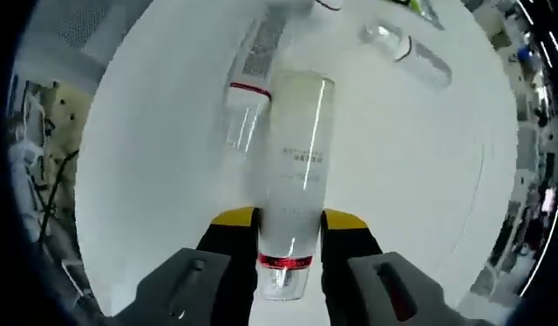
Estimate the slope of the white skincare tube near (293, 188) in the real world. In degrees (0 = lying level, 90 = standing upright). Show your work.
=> Ends: upper (305, 72); lower (280, 300)
Axis, lower to upper (right, down, forward): [0.11, -0.99, -0.04]
Up: [0.11, 0.10, -0.99]
Result: 3°
